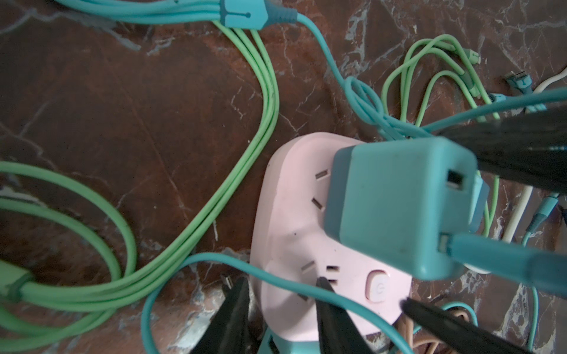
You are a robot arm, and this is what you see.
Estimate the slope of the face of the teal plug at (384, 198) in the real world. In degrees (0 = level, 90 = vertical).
83 degrees
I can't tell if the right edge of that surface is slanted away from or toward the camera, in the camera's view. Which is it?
toward
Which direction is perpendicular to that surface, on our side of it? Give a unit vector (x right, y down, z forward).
(-0.87, -0.17, -0.46)
